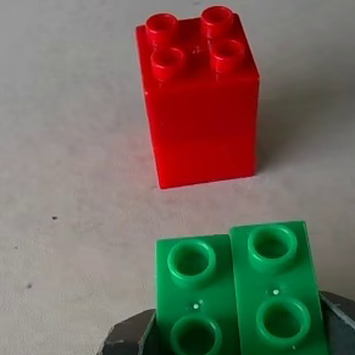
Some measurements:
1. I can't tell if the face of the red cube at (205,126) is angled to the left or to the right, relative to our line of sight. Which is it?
right
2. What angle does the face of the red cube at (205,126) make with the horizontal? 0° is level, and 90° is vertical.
89 deg
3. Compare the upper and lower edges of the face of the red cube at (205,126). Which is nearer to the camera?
upper
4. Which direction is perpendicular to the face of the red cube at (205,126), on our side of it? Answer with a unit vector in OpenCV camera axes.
(0.08, 0.71, -0.70)
